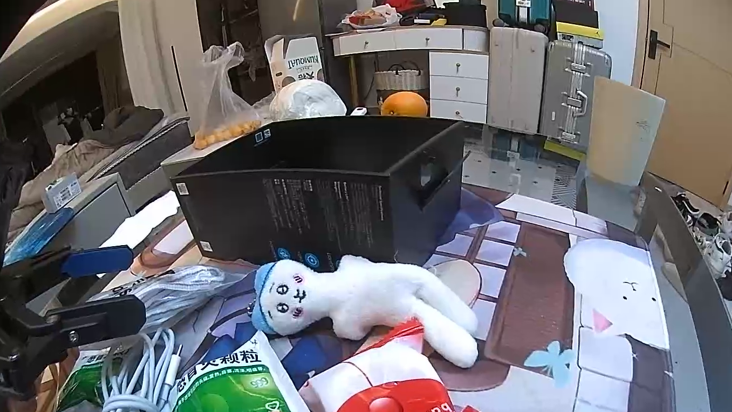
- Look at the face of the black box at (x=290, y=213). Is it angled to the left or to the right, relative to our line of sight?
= to the left
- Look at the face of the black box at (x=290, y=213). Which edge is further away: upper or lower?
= the lower edge
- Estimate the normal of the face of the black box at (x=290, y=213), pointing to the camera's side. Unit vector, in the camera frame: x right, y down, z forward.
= [-0.49, 0.44, -0.76]
